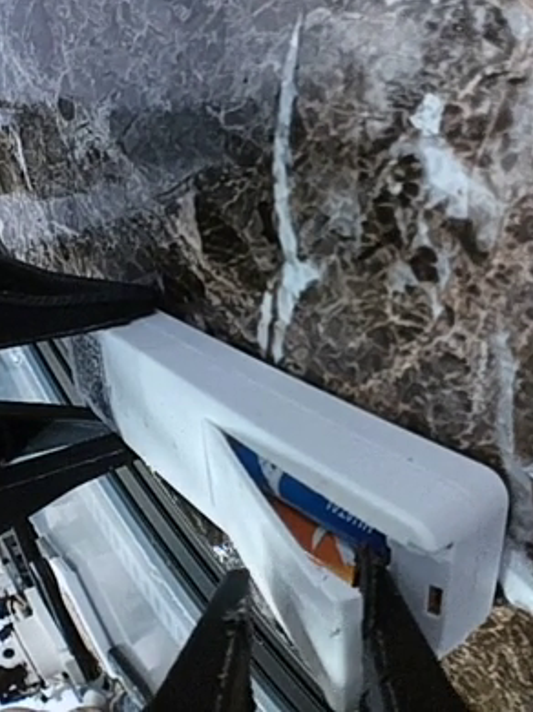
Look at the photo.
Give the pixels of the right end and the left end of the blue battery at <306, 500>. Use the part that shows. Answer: <390, 552> and <224, 445>
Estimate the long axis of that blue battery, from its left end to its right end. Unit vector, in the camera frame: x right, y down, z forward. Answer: [0.64, 0.31, -0.71]
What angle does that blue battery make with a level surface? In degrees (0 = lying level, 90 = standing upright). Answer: 2°.
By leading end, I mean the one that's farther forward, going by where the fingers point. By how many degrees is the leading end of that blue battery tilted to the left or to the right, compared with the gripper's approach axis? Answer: 43° left.
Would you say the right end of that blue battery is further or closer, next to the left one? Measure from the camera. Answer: Closer.
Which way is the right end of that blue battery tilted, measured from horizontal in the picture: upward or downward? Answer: Down.
